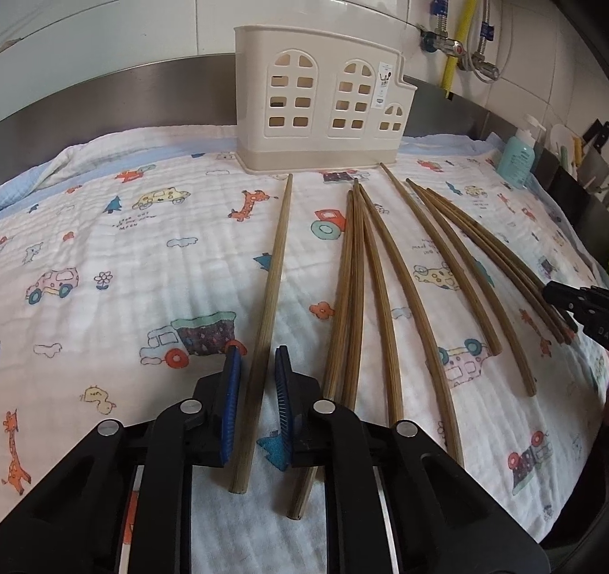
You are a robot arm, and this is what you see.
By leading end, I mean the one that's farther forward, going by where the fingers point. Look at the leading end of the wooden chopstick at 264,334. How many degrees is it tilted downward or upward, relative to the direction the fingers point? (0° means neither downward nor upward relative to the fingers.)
37° upward

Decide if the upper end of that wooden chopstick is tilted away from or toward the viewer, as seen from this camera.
Away from the viewer

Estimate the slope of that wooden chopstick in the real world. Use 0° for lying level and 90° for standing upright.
1°

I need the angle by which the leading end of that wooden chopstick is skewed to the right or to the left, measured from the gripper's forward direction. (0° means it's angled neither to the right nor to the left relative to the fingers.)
12° to the right

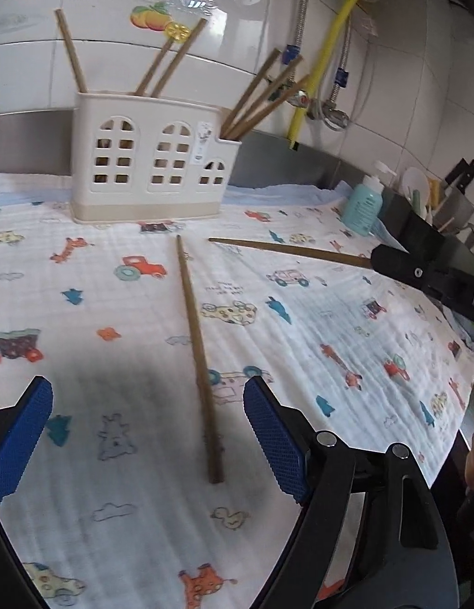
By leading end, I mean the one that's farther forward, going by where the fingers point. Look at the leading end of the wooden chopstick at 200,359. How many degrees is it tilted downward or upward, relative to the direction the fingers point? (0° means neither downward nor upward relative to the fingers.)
29° upward

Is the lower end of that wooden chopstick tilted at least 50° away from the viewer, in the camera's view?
No

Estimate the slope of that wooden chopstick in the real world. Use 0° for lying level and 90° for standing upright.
1°

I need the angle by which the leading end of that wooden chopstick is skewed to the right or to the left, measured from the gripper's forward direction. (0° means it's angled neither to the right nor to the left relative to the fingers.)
1° to the left

